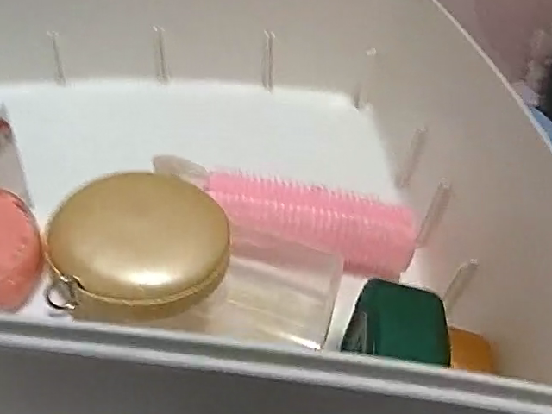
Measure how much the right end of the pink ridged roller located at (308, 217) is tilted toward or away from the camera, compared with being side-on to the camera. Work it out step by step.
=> Ends: right (414, 252); left (200, 188)
Axis, left to right (right, down, forward): (0.97, 0.23, 0.06)
Result: 7° away from the camera
